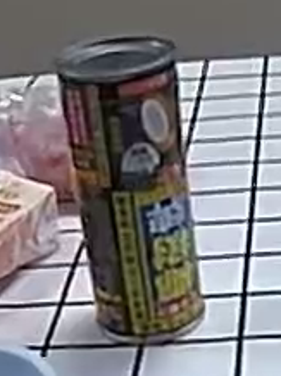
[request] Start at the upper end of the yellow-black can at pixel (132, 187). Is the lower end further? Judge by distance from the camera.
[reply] Yep.
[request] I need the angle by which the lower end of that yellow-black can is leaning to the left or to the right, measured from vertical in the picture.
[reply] 8 degrees right.
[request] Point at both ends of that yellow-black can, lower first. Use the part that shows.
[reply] (156, 338) and (111, 36)
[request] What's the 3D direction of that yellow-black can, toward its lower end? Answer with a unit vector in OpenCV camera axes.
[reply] [0.14, 0.91, 0.39]
